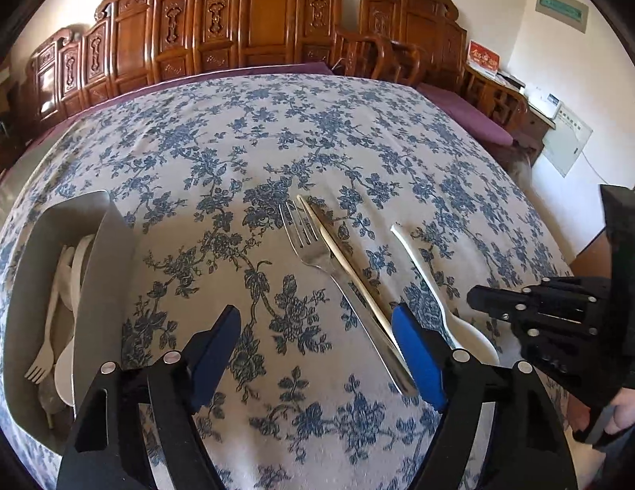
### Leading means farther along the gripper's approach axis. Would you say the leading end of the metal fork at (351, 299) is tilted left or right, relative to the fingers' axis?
Left.

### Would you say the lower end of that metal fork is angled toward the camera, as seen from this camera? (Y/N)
Y

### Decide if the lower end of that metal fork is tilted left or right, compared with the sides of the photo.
Right.

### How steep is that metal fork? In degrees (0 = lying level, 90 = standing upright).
0 deg.

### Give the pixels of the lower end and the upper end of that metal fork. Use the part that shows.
(419, 393) and (282, 203)

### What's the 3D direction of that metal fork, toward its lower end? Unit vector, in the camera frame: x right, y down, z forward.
(0.53, 0.72, -0.45)

